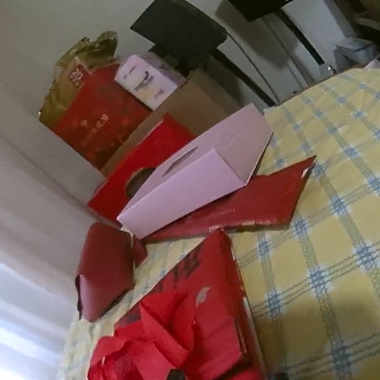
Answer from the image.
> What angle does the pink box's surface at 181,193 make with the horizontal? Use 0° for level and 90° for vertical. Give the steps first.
Normal (right, down, forward): [-0.40, 0.58, -0.71]
Up: [-0.72, -0.63, -0.31]
Result: 81 degrees
